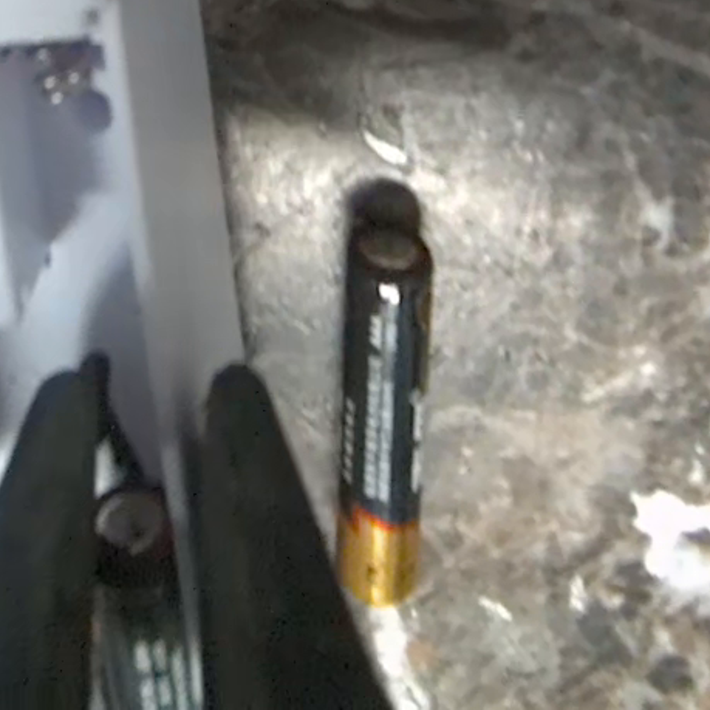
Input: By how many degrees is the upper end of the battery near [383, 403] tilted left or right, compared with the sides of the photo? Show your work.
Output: Ends: upper [390, 223]; lower [375, 607]
Result: 2° right.
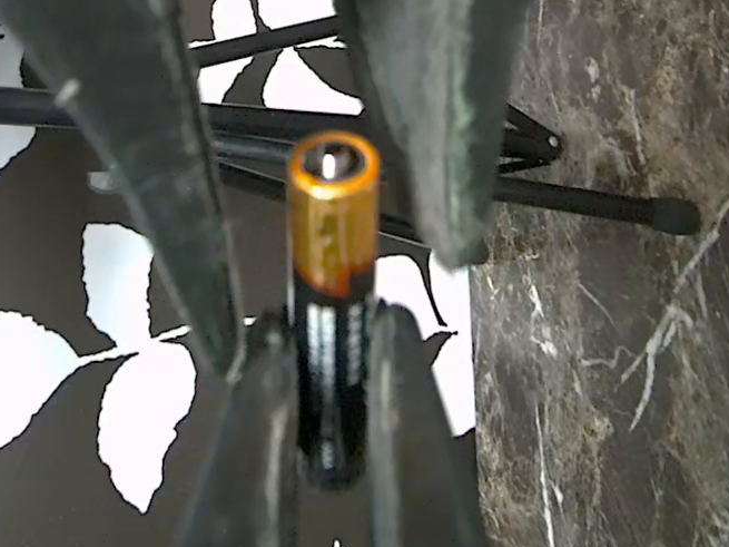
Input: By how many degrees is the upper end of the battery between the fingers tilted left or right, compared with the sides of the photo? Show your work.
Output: Ends: upper [336, 131]; lower [327, 486]
Result: 1° right.
